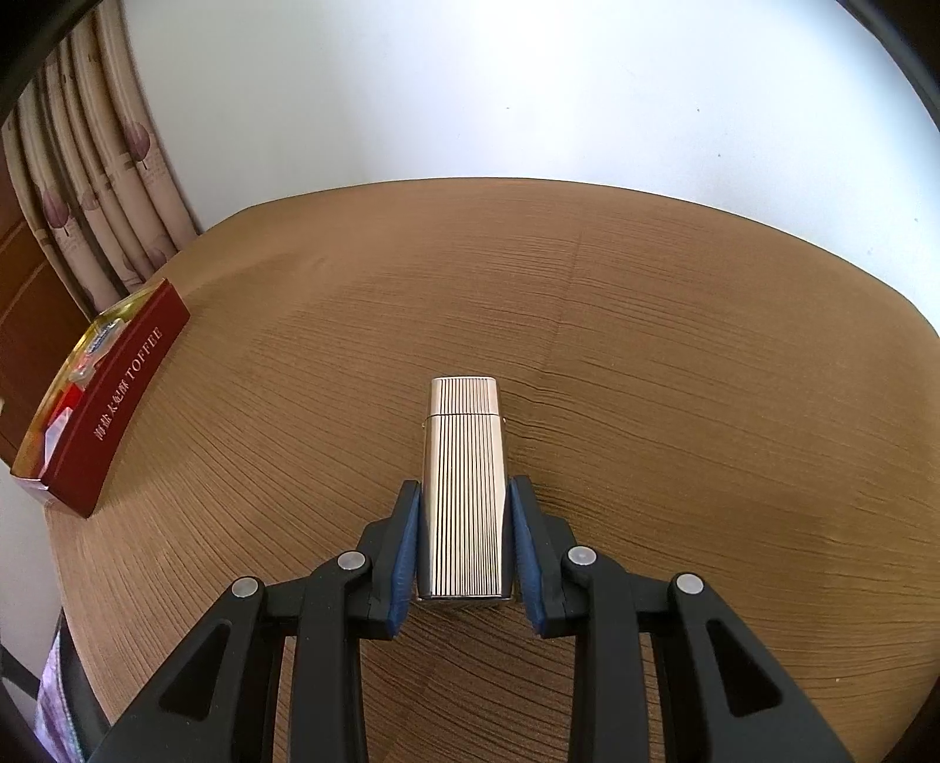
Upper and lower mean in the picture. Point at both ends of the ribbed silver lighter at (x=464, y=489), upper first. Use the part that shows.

(x=462, y=376) and (x=466, y=601)

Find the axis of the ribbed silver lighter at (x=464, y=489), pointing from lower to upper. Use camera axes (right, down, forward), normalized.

x=-0.03, y=-0.79, z=0.61

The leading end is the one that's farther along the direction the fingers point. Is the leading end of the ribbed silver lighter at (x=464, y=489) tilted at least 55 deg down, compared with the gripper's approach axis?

No

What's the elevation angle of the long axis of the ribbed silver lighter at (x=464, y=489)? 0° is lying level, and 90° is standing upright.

3 deg

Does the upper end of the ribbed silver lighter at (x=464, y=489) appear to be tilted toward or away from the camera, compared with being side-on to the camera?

Away

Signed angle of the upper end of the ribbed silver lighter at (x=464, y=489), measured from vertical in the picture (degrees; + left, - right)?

1

